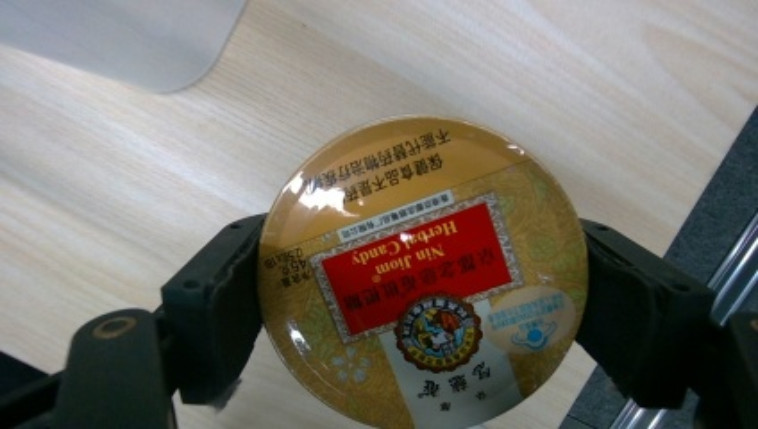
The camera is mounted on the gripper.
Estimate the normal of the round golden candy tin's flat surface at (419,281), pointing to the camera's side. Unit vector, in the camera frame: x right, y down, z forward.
x=-0.02, y=0.13, z=-0.99

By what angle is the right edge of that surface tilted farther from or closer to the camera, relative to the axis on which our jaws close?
closer by 2 deg

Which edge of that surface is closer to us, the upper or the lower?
upper

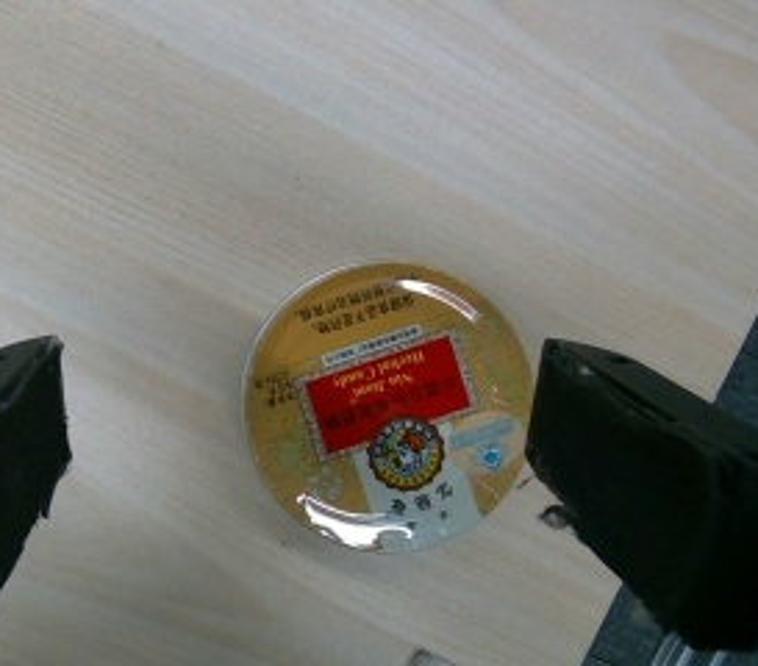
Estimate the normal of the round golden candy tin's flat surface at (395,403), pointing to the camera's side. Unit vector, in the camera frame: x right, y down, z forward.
x=0.25, y=0.01, z=-0.97

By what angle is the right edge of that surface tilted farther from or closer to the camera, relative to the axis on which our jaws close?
farther by 1 deg

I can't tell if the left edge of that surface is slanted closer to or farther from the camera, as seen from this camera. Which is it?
closer

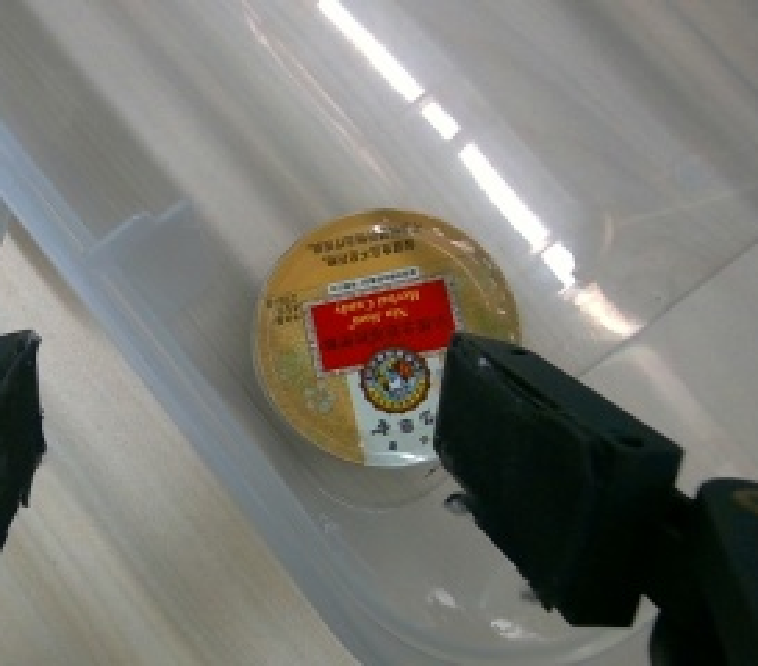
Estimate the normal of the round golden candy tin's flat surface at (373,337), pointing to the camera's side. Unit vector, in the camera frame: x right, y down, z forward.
x=0.20, y=-0.06, z=-0.98

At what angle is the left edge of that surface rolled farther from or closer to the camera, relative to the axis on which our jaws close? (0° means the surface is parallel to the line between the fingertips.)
farther by 6 deg

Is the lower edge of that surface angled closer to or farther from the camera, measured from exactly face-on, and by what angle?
closer by 3 deg

